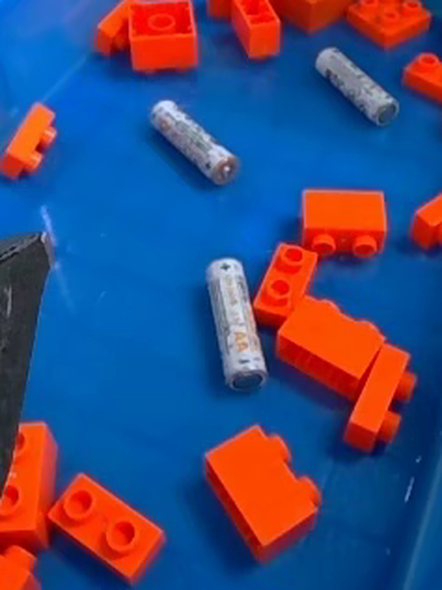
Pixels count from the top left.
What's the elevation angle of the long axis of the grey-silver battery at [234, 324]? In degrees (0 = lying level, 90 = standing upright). 1 degree
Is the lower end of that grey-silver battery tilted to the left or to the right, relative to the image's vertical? to the right
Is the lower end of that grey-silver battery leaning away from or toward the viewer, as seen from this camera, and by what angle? 32 degrees toward the viewer
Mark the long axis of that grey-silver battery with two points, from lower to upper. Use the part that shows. [249, 390] and [220, 259]
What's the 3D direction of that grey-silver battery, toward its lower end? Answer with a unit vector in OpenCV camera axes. x=0.18, y=0.81, z=-0.56
